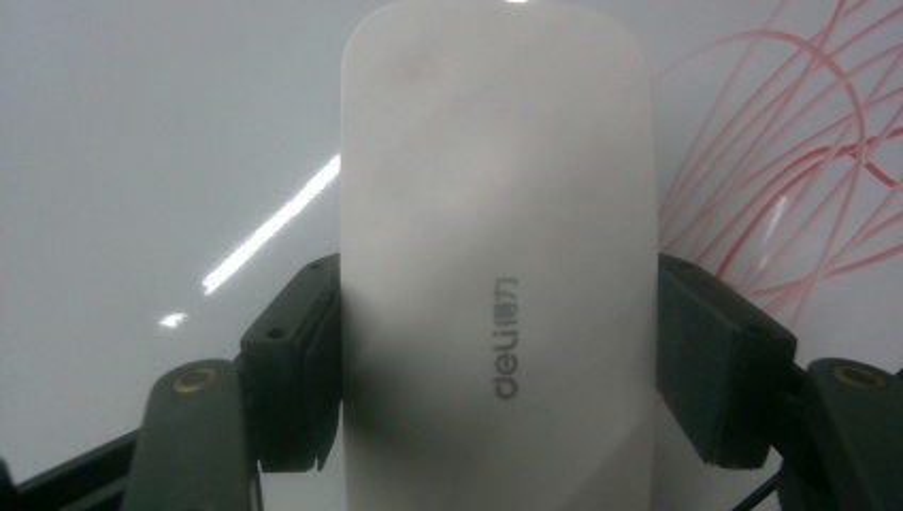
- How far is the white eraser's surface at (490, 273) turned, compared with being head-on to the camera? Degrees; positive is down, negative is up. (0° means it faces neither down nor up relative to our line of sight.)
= 2
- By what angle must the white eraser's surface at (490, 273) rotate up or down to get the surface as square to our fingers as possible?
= Turn it 18° down
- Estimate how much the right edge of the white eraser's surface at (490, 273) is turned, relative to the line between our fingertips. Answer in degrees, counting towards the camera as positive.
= -1
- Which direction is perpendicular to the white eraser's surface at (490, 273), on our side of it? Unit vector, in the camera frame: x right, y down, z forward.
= (0.02, 0.00, -1.00)
